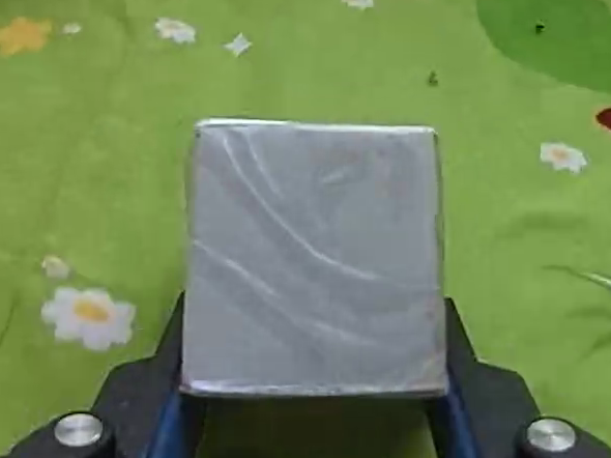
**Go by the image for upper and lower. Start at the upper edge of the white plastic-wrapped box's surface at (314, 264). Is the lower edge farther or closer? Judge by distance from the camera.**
Closer

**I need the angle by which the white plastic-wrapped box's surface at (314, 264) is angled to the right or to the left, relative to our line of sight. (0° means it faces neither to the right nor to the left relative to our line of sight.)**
To the right by 2 degrees

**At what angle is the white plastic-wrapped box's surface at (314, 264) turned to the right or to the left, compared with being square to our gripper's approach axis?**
To the right by 3 degrees

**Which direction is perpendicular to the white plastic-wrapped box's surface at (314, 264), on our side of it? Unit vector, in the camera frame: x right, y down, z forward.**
[0.02, -0.34, -0.94]

